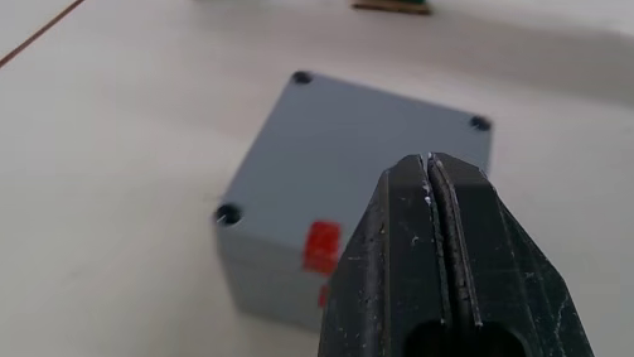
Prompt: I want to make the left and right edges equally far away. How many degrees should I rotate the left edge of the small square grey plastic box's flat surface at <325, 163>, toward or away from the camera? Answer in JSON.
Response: {"turn": "away", "degrees": 5}

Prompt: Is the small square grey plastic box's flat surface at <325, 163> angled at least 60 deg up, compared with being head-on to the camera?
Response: No.

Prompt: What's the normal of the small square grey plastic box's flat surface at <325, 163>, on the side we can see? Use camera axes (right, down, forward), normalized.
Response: x=0.05, y=-0.62, z=-0.78

